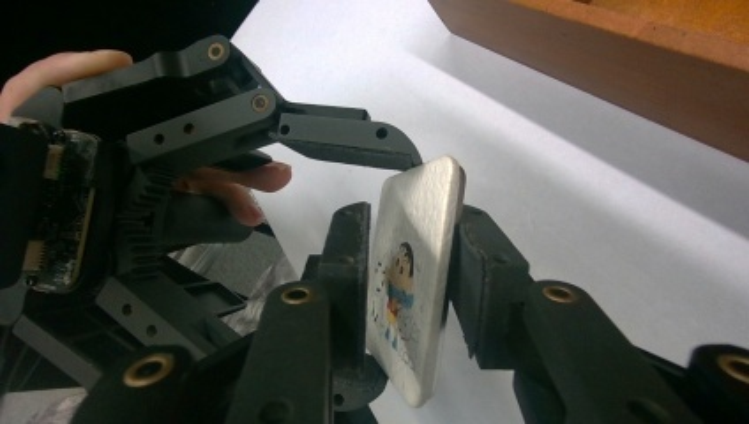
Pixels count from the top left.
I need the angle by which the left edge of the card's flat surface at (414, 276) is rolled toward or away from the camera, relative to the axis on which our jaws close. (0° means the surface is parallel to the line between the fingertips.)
68° away

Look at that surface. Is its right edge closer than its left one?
Yes

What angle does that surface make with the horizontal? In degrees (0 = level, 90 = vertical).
32°

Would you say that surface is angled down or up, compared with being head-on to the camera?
Up

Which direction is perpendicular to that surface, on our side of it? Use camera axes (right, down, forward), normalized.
[-0.93, -0.16, -0.34]

